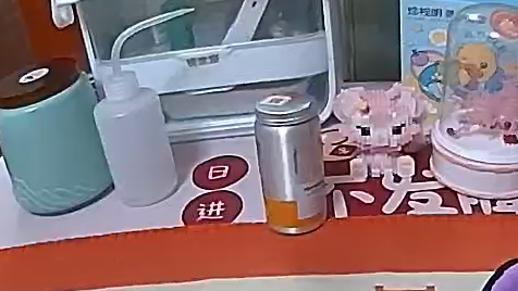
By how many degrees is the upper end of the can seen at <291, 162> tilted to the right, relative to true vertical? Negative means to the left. -1
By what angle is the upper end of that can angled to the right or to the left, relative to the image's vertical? 7 deg to the left
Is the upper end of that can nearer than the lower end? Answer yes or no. yes
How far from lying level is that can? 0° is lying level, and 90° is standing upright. 83 deg
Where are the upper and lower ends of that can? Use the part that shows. <282, 92> and <301, 233>
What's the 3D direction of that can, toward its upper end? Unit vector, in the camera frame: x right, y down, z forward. (-0.15, -0.92, -0.36)
